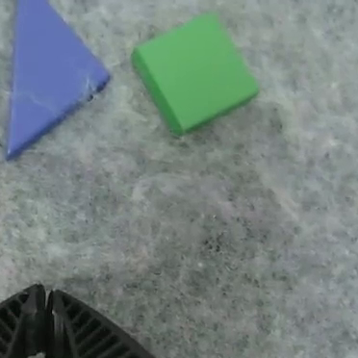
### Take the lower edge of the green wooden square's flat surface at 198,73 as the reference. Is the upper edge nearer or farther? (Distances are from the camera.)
Farther

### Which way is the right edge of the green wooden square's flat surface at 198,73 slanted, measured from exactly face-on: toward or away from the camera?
Away from the camera

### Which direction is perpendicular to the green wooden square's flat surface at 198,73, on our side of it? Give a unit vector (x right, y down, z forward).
(0.39, -0.25, -0.89)

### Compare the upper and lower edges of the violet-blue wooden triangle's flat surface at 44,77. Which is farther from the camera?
The upper edge

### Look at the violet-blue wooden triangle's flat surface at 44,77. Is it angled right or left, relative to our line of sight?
Right

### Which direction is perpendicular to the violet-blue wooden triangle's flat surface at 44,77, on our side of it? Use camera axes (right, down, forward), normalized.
(0.41, -0.24, -0.88)

